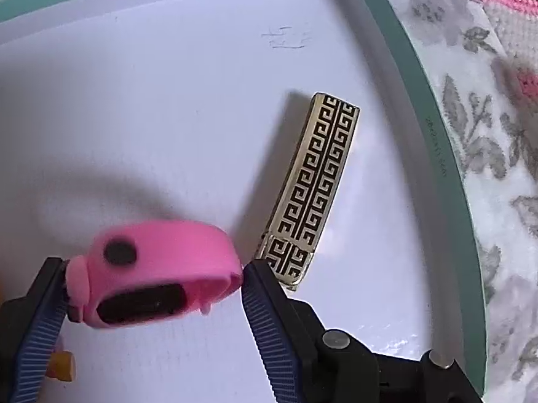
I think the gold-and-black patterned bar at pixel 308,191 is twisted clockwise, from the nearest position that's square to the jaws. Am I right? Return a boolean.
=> true
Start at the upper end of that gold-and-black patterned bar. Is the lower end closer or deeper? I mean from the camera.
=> closer
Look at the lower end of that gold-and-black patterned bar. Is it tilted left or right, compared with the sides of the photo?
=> left
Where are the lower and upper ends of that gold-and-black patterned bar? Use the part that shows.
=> 271,283 and 338,97
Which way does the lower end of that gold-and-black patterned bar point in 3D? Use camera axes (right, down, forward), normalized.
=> (-0.37, 0.90, -0.21)
